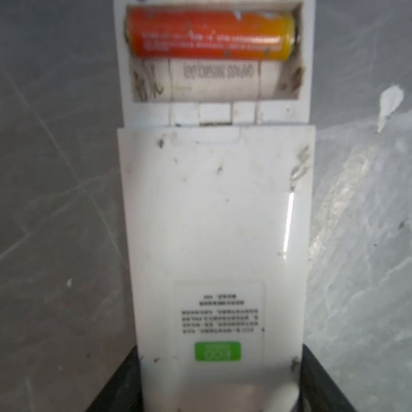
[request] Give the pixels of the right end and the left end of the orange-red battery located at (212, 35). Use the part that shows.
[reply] (296, 38) and (125, 33)
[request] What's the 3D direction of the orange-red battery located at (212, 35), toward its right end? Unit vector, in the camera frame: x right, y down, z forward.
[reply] [1.00, 0.01, -0.03]
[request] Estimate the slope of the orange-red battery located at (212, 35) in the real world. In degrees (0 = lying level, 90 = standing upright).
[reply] 2°
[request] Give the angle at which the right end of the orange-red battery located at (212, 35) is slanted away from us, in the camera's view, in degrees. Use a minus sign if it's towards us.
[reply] -1
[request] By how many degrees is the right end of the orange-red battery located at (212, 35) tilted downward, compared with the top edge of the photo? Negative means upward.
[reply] 2
